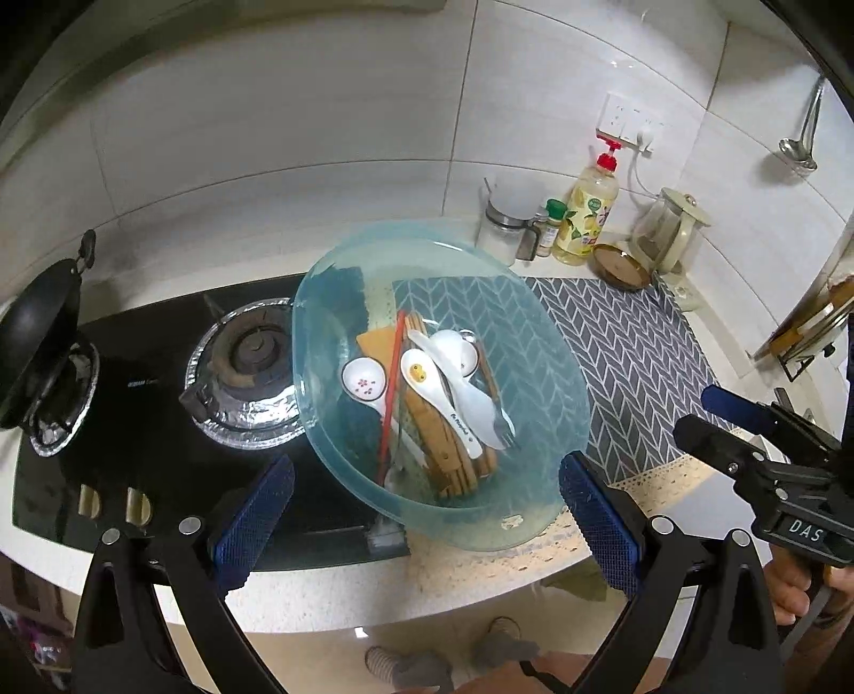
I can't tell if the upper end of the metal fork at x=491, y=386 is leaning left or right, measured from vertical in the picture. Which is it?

left

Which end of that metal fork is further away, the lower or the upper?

the upper end

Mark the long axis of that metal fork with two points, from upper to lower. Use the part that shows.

x=471, y=325 and x=508, y=448

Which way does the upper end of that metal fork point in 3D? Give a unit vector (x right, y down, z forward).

[-0.17, -0.80, 0.57]

